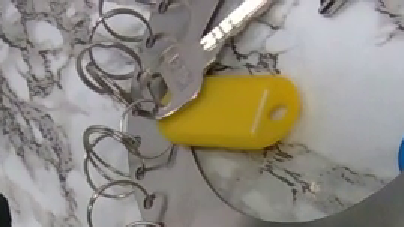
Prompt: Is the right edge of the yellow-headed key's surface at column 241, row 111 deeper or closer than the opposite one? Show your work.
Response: Normal (right, down, forward): [-0.47, -0.46, -0.75]
Result: Closer

